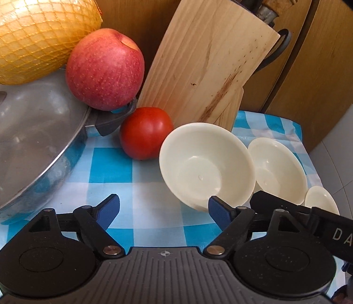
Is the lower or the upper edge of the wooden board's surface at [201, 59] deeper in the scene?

The lower edge.

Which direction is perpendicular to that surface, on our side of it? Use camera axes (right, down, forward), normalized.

(-0.06, 0.76, -0.64)

